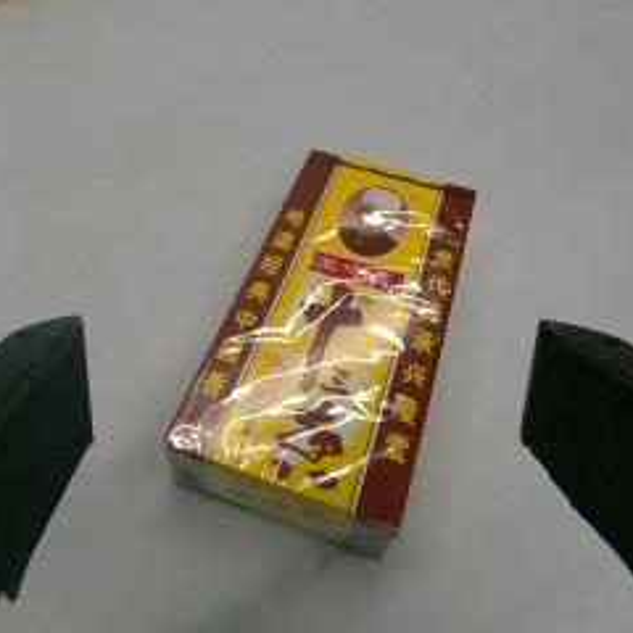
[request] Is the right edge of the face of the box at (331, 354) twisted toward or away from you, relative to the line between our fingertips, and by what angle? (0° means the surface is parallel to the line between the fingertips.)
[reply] 1 degree away
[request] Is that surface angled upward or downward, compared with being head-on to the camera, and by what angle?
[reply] 32 degrees up
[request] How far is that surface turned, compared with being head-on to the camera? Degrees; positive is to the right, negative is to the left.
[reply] 9
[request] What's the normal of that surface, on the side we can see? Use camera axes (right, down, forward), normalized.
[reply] [0.11, -0.58, -0.81]
